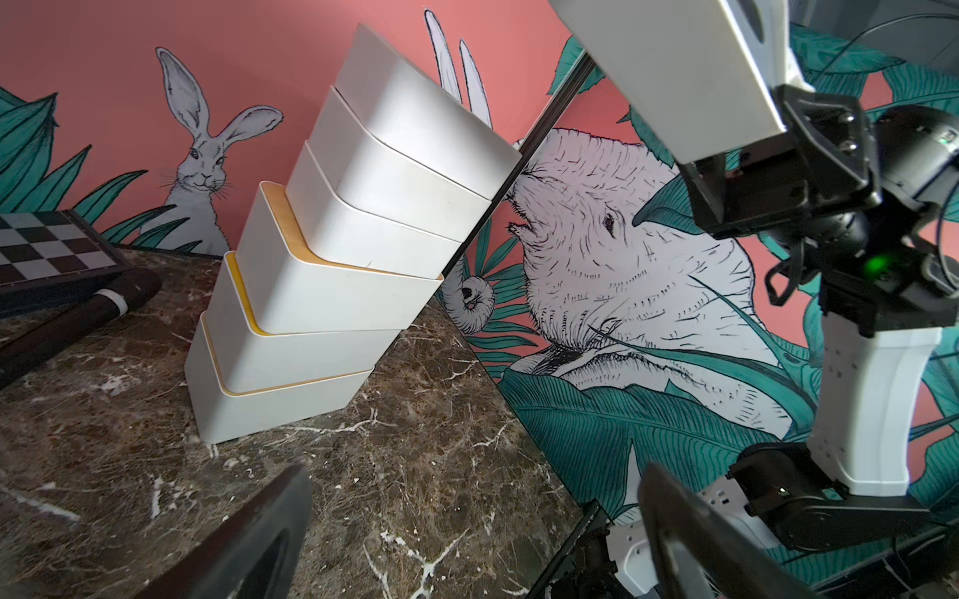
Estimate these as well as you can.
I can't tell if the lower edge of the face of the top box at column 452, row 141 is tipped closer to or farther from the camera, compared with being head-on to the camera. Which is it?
farther
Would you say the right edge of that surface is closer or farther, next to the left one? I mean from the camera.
farther
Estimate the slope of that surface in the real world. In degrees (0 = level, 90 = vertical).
90°
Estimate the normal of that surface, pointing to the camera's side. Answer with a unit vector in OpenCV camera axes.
(0.53, 0.68, -0.50)
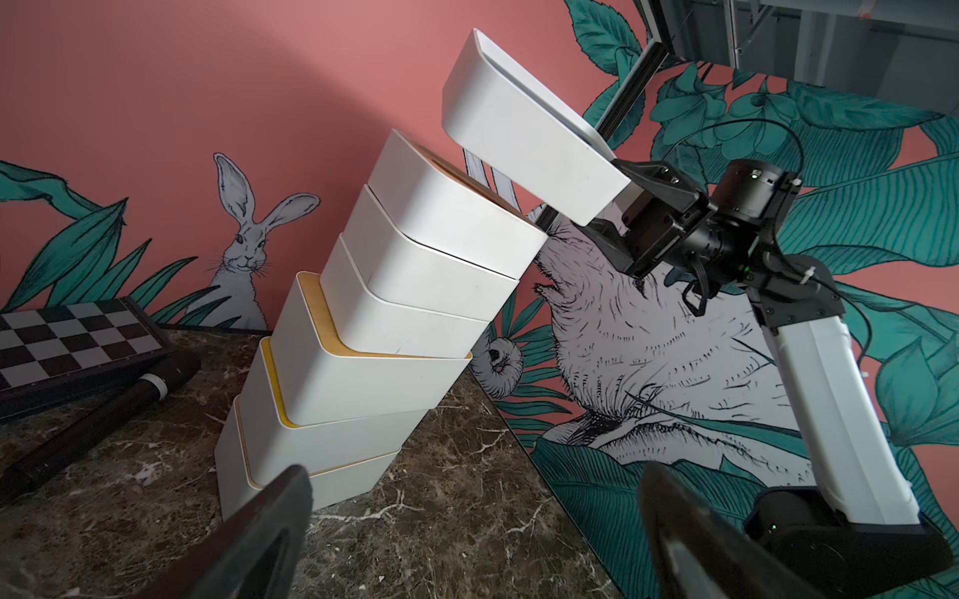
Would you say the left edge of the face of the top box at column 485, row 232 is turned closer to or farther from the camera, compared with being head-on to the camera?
closer
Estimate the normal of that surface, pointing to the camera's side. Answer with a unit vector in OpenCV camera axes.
(0.50, 0.59, -0.63)
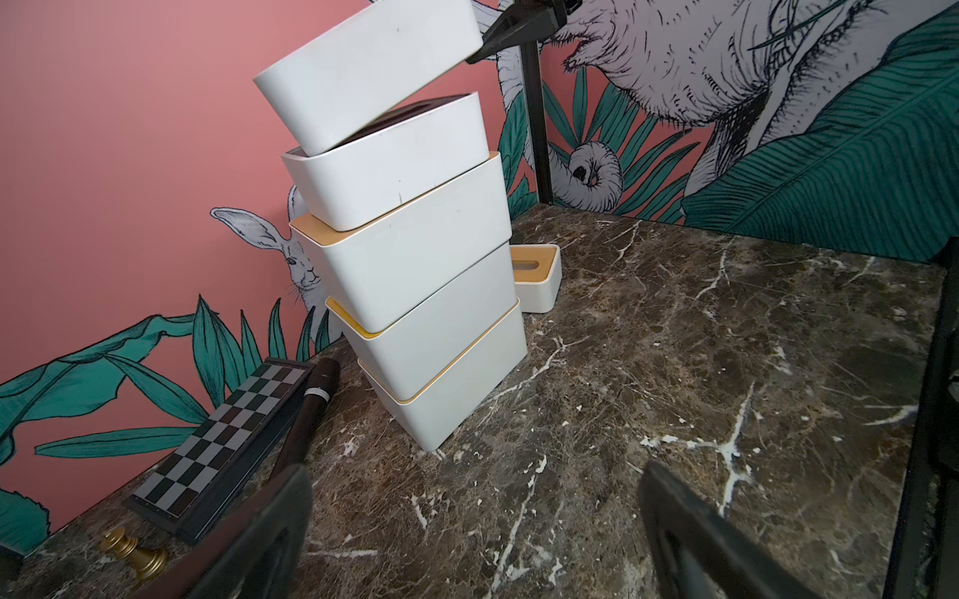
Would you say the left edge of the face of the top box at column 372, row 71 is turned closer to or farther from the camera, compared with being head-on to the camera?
closer
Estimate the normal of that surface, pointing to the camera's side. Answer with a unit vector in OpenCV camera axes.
(0.62, 0.32, -0.72)
